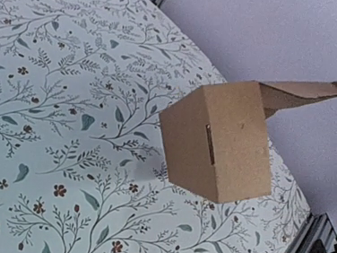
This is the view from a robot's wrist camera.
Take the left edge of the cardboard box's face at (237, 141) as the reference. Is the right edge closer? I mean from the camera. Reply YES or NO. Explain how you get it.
Normal (right, down, forward): (0.22, -0.05, -0.97)
Result: NO
